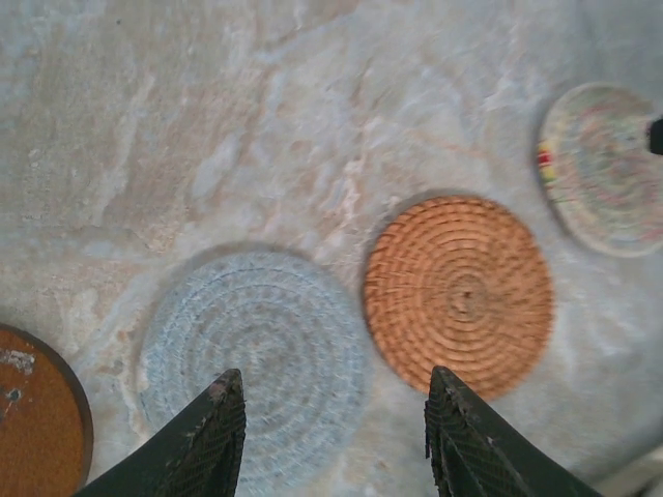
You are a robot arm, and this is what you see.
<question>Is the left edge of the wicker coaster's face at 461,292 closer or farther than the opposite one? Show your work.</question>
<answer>Normal (right, down, forward): x=0.21, y=-0.13, z=-0.97
Result: Closer.</answer>
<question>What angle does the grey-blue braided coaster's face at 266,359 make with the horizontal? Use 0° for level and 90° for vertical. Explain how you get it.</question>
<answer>Normal (right, down, forward): x=0.21, y=-0.13, z=-0.97
Up: x=0.21, y=-0.15, z=-0.97
Result: 1 degree.</answer>
